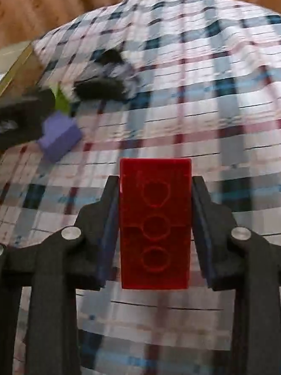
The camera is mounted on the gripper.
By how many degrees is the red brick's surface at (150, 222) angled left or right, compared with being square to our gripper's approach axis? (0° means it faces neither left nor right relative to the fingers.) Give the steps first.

Normal (right, down, forward): [-0.06, 0.06, -1.00]
Fingers: [0.04, -0.51, 0.86]
Result: left by 1 degree

